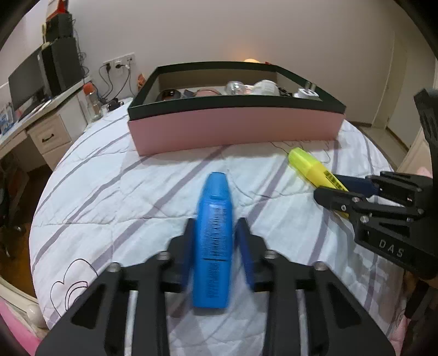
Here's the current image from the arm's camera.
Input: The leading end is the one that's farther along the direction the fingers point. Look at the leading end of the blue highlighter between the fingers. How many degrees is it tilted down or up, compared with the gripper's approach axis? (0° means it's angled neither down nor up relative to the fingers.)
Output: 38° up
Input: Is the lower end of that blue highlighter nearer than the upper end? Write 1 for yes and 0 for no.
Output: 1
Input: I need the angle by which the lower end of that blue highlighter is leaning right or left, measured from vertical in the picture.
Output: 3° left
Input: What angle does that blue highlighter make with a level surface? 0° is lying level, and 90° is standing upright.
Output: 5°
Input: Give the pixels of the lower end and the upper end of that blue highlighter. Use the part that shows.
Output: column 210, row 308 and column 216, row 172
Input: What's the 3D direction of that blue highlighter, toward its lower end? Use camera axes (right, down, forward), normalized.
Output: x=-0.03, y=0.79, z=-0.61
